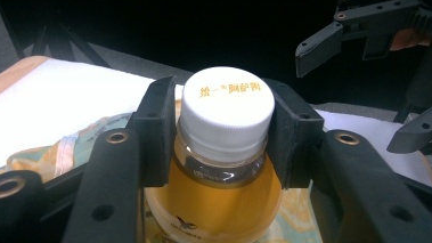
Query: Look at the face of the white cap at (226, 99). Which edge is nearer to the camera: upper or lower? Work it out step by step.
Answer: Normal (right, down, forward): (0.16, -0.61, -0.78)
Result: lower
